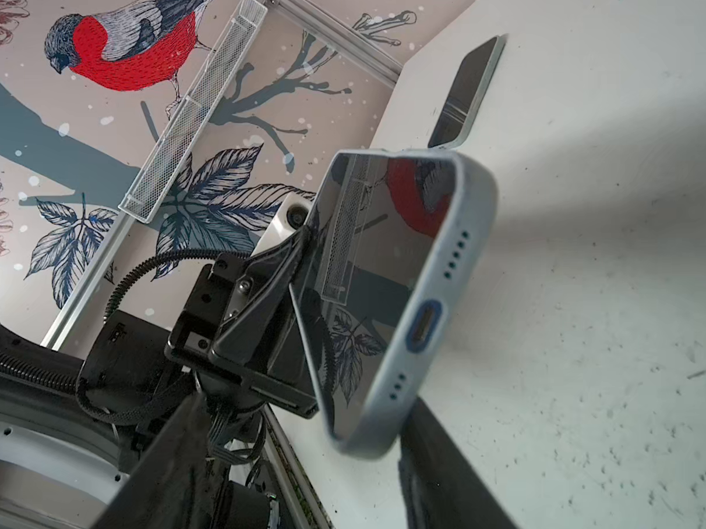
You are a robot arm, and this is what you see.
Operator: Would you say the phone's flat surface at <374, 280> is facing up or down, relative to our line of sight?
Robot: Up
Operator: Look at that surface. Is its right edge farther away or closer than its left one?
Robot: Closer
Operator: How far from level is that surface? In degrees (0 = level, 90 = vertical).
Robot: 7°
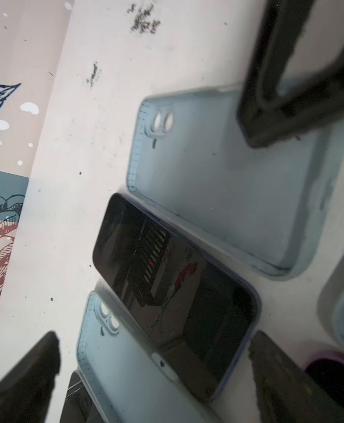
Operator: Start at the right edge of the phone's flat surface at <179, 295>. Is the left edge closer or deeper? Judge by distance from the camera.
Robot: Deeper
